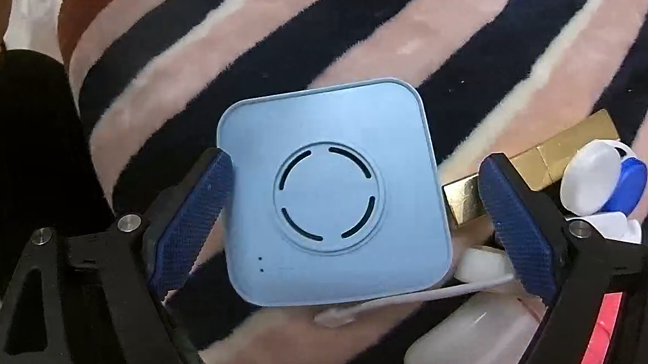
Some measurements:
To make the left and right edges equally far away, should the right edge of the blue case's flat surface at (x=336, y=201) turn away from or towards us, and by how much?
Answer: turn it away from us by 7 degrees
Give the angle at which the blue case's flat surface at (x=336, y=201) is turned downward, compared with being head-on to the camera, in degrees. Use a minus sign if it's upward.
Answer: -2
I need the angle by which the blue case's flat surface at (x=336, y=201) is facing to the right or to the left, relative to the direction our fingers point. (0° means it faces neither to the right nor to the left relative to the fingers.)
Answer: left by 7 degrees
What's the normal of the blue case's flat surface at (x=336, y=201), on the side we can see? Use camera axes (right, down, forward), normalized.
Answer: [-0.16, -0.09, -0.98]
